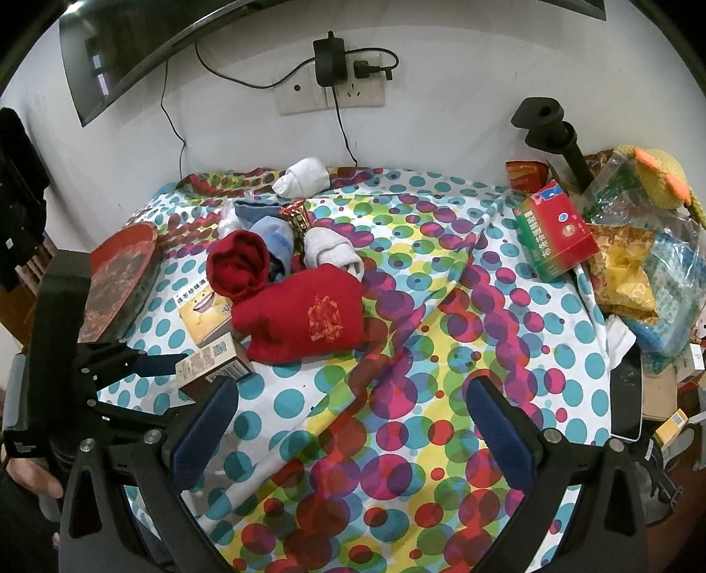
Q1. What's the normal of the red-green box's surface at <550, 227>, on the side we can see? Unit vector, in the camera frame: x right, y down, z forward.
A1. (-0.81, -0.49, -0.34)

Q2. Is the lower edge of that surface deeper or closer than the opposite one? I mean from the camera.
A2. Closer.

